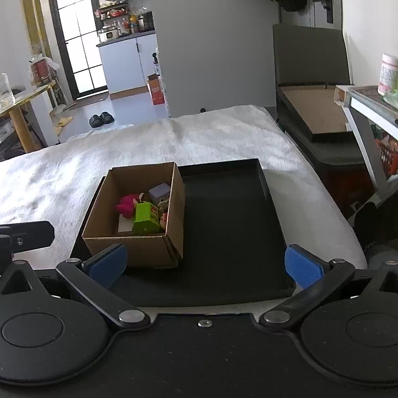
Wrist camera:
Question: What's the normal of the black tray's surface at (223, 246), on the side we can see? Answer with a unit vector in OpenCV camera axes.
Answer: x=-0.12, y=-0.73, z=-0.67

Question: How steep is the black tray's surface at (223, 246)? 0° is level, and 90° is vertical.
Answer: 1 degree

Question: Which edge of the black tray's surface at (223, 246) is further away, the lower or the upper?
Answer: the upper edge

